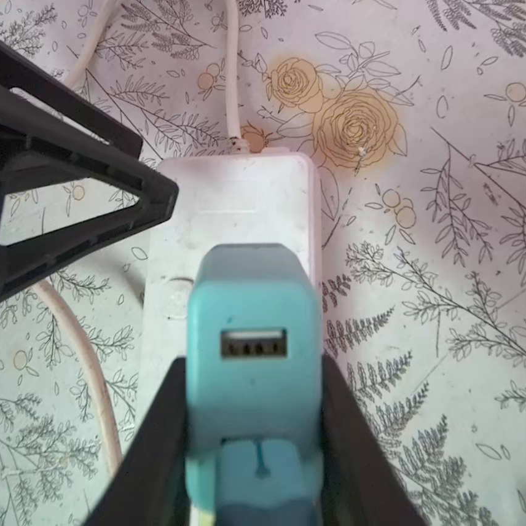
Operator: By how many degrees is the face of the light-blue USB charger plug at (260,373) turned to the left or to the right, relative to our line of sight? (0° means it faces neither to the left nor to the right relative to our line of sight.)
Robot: right by 3°
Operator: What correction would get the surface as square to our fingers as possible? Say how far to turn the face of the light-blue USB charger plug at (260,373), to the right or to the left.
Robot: turn it left by 2°
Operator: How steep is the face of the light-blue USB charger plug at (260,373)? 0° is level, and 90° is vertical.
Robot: 21°
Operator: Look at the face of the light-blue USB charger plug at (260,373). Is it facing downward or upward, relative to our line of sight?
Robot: down
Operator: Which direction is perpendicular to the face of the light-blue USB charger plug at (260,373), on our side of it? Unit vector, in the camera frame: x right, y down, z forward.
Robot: [0.06, 0.21, -0.98]
